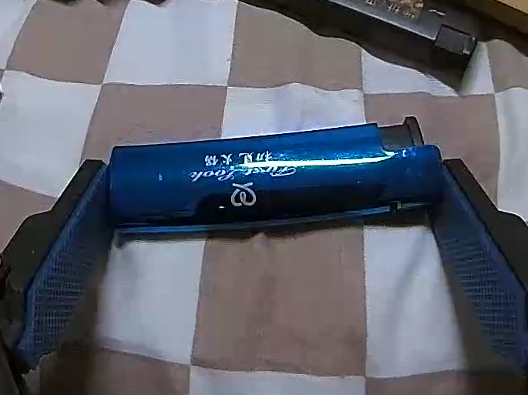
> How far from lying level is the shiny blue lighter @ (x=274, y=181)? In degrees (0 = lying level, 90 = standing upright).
0 degrees
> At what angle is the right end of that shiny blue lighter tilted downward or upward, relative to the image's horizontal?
Up by 6 degrees
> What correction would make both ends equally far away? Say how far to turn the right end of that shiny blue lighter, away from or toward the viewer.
Turn it away from the viewer by 3 degrees
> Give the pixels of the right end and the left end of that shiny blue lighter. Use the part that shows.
(x=441, y=157) and (x=107, y=193)
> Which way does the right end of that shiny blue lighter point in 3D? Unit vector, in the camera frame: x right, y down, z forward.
x=0.99, y=-0.10, z=-0.07
